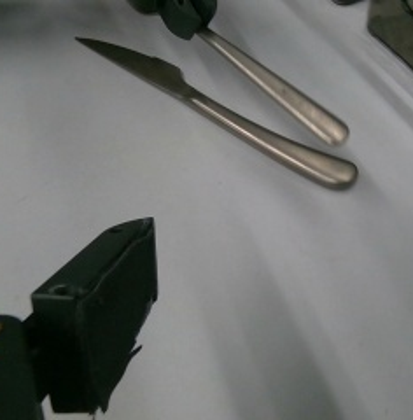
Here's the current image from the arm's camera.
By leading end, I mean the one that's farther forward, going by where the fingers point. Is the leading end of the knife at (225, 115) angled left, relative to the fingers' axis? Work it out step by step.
Ends: left (81, 30); right (349, 189)
Axis, right to left (right, down, forward): x=-0.68, y=-0.52, z=0.51
Fingers: x=0.13, y=-0.31, z=0.94
Result: Yes

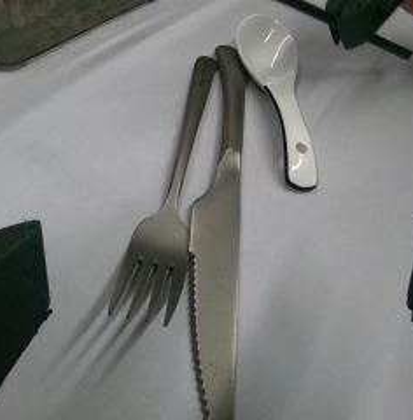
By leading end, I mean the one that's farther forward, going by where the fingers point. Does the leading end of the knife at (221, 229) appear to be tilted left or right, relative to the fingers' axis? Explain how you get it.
Ends: upper (238, 46); lower (203, 418)
Axis, lower to upper (right, down, forward): x=0.10, y=-0.78, z=0.62
Fingers: x=-0.03, y=-0.30, z=0.95
Result: Right

